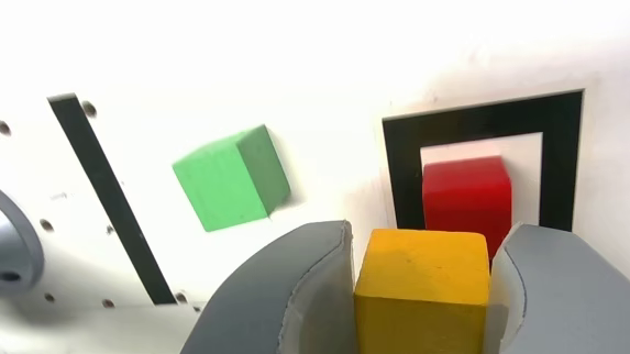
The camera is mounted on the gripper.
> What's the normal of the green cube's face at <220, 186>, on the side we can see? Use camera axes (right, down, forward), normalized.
x=-0.21, y=0.33, z=-0.92
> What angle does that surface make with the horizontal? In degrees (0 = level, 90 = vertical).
1 deg
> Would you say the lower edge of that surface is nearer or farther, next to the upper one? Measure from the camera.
Farther
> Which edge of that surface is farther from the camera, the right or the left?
Left
